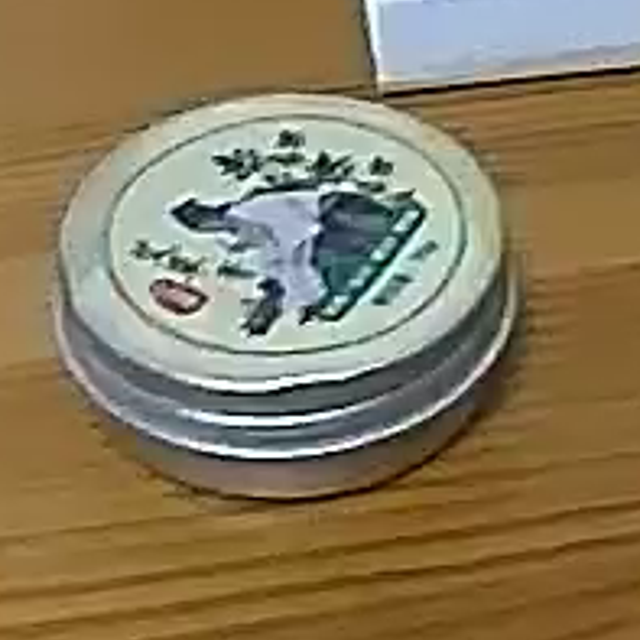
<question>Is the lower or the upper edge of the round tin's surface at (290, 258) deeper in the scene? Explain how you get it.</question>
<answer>Normal (right, down, forward): x=-0.04, y=-0.73, z=-0.69
Result: Upper.</answer>
